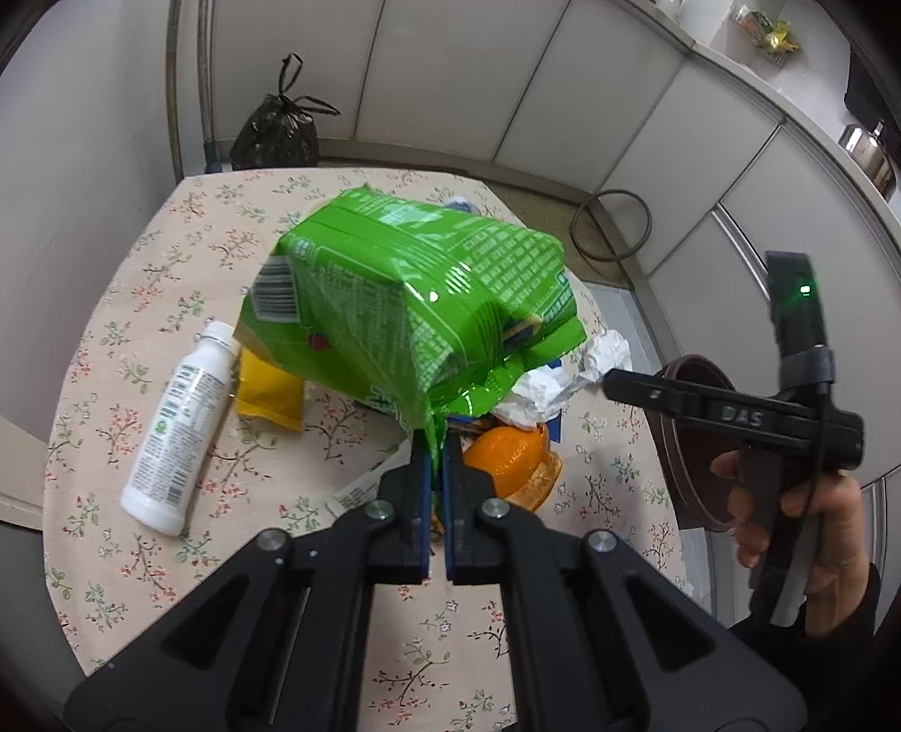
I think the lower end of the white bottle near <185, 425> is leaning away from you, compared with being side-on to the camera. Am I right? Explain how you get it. Ends: lower <155, 530>; upper <229, 325>
Axis, upper to lower (right, down, forward): [-0.11, 0.85, -0.51]
Result: no
